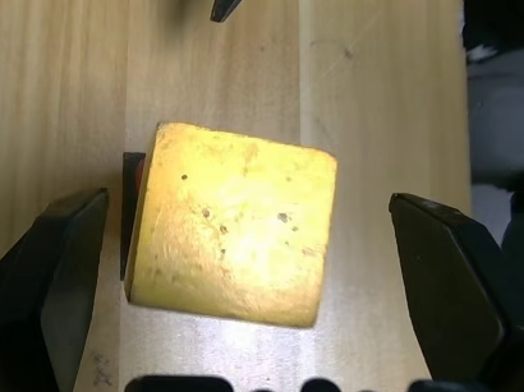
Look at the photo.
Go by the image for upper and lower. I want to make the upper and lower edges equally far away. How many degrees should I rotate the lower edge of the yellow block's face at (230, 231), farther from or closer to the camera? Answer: 0°.
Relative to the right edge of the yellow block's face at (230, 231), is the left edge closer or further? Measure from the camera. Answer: Closer.
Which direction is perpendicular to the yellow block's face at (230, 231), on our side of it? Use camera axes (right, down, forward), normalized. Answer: (0.26, -0.07, -0.96)
